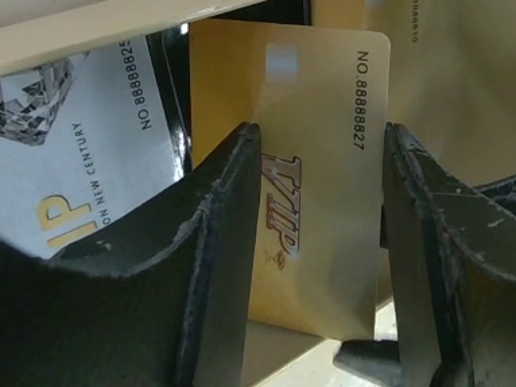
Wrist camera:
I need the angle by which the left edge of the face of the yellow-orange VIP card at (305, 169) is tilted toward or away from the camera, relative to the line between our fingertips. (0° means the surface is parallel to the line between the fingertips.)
20 degrees away

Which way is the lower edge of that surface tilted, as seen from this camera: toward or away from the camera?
away

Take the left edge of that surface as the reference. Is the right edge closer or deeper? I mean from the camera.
closer

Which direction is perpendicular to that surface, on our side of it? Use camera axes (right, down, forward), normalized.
[-0.44, 0.36, -0.82]

